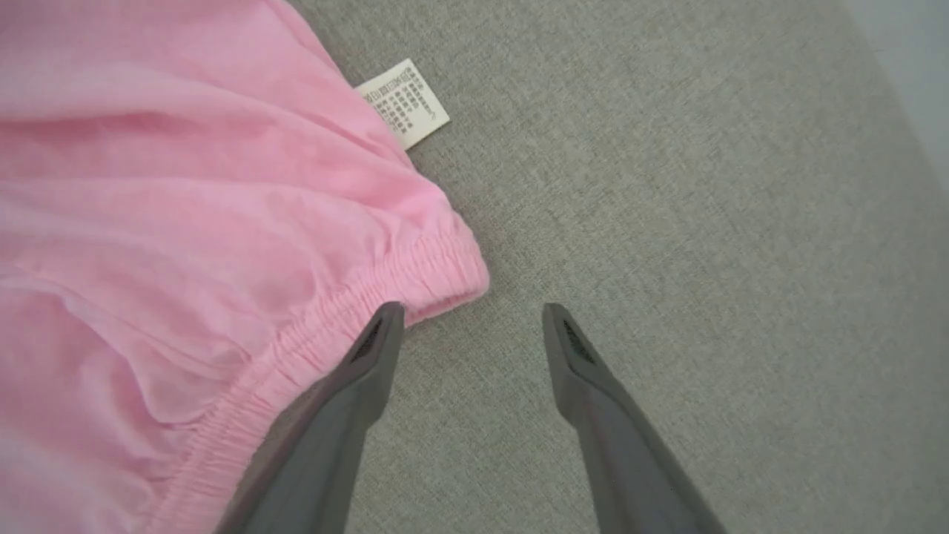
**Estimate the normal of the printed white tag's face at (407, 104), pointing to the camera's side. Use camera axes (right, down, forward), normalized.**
x=0.21, y=0.01, z=-0.98

